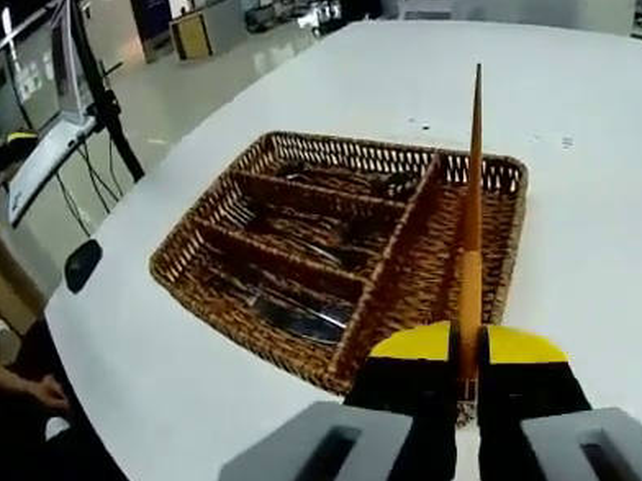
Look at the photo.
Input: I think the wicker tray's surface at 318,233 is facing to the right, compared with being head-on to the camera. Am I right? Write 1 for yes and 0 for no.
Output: 0
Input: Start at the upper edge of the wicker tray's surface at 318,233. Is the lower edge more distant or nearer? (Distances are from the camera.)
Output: nearer
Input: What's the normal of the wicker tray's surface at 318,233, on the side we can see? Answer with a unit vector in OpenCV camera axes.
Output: (-0.33, -0.62, -0.72)
